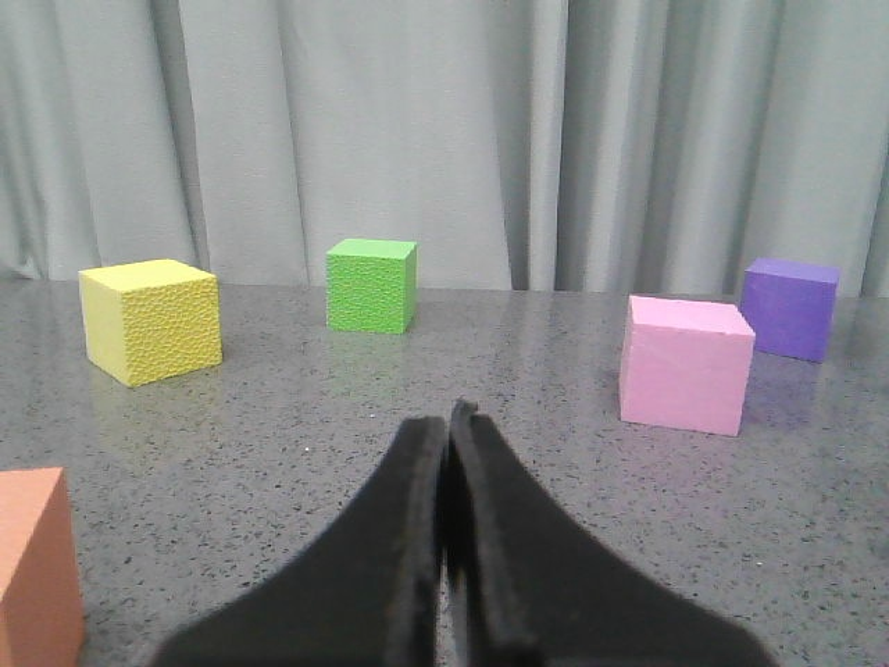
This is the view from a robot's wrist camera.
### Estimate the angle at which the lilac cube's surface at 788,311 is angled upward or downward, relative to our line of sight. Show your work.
Normal (right, down, forward): (-0.55, 0.27, -0.79)
Result: 14 deg down

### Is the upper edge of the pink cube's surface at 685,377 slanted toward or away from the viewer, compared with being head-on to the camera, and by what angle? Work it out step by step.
Normal (right, down, forward): (-0.24, 0.31, -0.92)
Result: 22 deg toward

